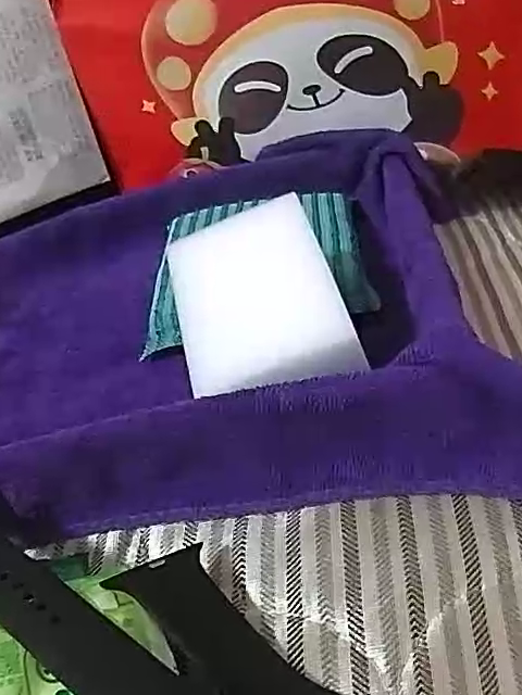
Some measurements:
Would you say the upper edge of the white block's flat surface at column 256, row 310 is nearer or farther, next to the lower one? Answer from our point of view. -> Farther.
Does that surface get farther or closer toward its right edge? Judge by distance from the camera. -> Closer.
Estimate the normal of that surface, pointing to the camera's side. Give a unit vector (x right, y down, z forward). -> [-0.35, -0.59, -0.73]
